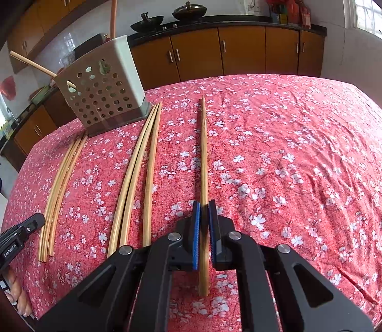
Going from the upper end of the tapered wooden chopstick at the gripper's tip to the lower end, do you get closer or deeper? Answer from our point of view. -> closer
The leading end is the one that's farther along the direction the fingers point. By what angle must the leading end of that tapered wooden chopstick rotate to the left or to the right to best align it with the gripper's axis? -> 0°
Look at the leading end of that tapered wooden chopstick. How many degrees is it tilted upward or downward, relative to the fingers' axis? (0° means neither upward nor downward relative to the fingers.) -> 35° upward
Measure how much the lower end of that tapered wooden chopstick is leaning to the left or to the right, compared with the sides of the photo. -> 0°
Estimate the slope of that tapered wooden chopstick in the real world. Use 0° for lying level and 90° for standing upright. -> 1°
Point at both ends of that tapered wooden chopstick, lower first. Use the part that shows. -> (204, 296) and (203, 95)
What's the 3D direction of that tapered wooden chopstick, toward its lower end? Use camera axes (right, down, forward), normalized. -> (-0.05, 0.77, -0.64)
